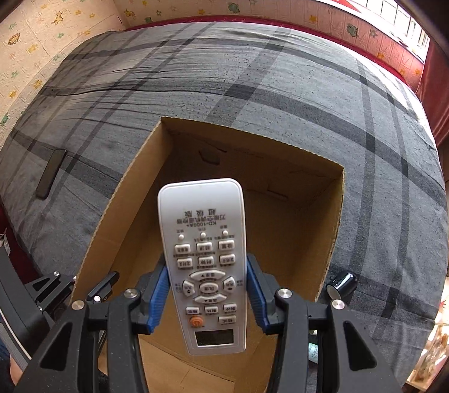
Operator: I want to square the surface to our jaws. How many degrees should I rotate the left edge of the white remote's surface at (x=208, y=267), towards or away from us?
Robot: Turn it 2° towards us
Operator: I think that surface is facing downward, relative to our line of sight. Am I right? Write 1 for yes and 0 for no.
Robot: 1
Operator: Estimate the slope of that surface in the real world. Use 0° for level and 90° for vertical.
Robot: 27°
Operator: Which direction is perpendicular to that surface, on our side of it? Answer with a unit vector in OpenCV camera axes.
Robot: x=0.06, y=0.07, z=-1.00
